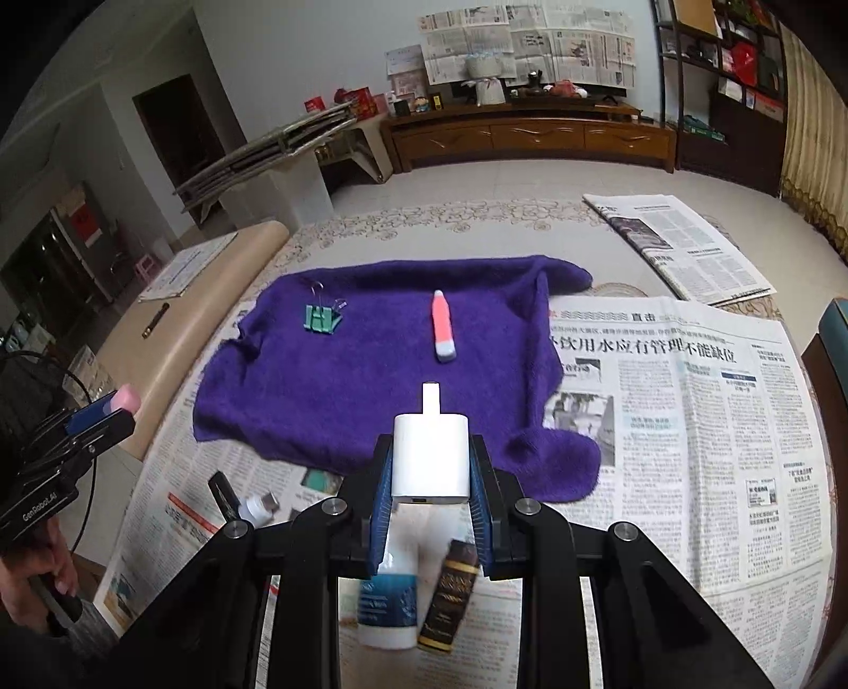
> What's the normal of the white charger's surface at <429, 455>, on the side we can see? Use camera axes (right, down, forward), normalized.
x=-0.08, y=-0.58, z=-0.81
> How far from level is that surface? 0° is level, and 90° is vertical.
11 degrees.
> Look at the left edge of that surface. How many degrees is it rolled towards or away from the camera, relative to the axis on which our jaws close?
4 degrees away.
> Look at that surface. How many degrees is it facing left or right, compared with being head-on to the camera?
4 degrees left.
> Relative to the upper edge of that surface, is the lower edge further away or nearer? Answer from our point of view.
Nearer.
